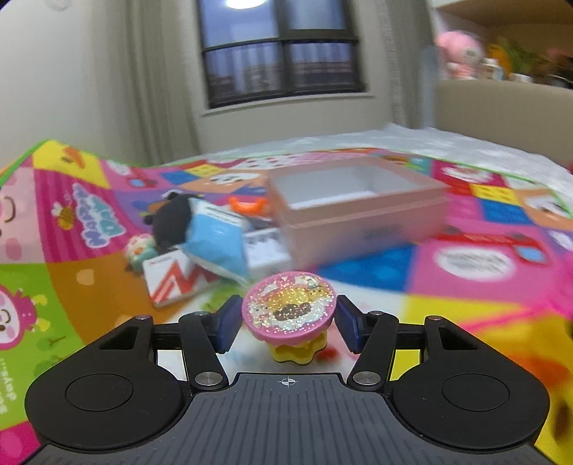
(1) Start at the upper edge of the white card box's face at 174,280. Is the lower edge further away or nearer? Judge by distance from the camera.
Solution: Nearer
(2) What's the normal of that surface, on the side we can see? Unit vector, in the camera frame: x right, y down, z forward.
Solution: (0.05, -0.82, -0.58)
